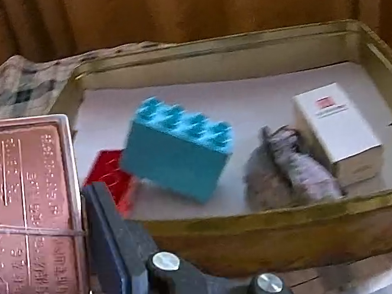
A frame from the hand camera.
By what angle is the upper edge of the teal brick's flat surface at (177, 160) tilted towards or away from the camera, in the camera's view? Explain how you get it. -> Normal (right, down, forward): x=-0.13, y=0.47, z=-0.87
Result: 30° towards the camera
